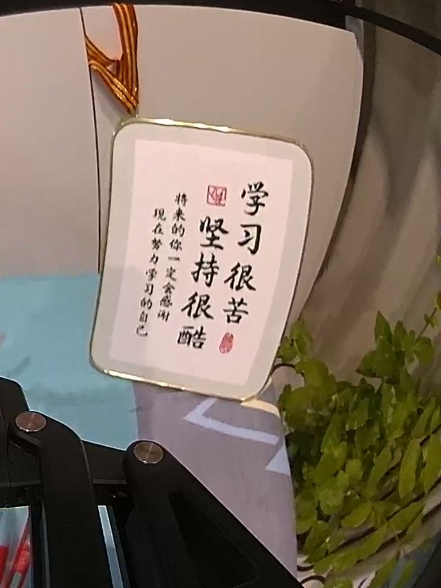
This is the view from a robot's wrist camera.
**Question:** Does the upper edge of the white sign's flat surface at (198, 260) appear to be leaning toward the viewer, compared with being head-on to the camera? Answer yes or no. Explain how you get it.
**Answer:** Normal (right, down, forward): (0.10, 0.31, -0.95)
Result: Yes

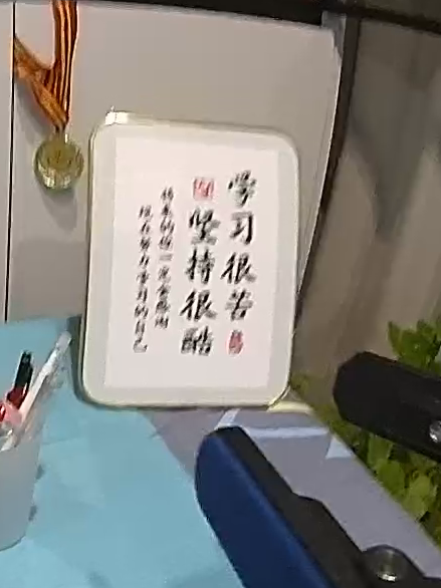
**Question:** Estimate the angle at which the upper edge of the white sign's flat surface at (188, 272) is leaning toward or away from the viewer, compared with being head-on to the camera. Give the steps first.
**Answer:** Normal (right, down, forward): (0.33, 0.06, -0.94)
Result: Toward the viewer by 2°

